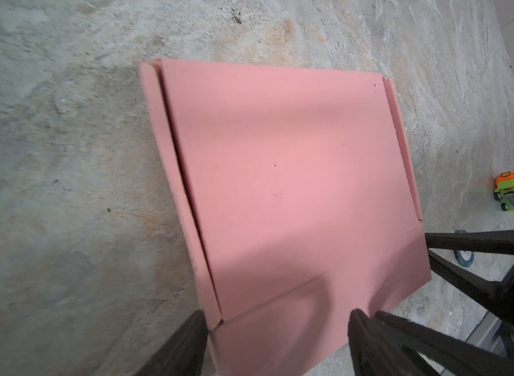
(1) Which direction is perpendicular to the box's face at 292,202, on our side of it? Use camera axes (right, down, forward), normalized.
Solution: [0.35, -0.16, -0.92]
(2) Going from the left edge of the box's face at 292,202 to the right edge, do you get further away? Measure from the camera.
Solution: Yep.
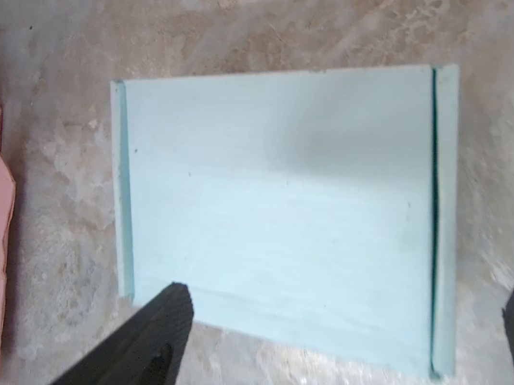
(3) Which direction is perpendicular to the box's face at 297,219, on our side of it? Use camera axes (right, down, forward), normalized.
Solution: [-0.52, 0.26, -0.81]
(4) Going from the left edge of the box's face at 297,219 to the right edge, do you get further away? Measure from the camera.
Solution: Nope.
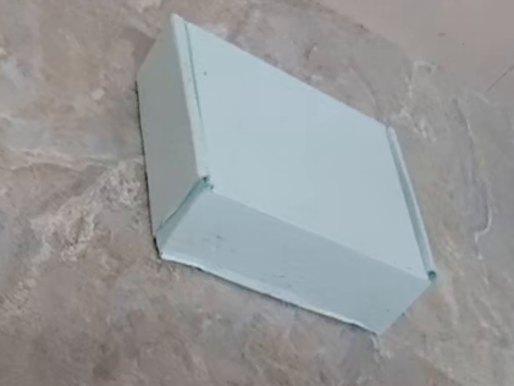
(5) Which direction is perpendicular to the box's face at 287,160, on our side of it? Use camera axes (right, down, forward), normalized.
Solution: [0.61, -0.58, -0.54]
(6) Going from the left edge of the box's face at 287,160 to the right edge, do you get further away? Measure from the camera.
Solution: Yep.
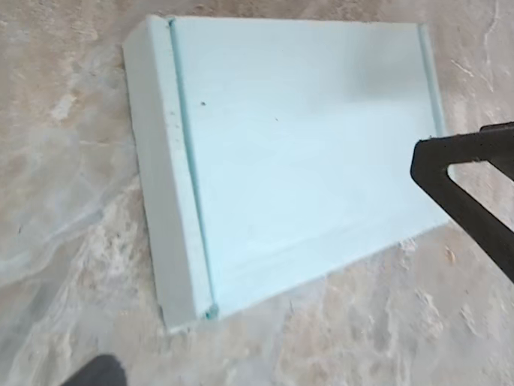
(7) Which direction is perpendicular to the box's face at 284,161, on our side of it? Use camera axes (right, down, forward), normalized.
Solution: [0.51, -0.04, -0.86]
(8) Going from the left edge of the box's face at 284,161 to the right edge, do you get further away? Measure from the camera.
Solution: Yep.
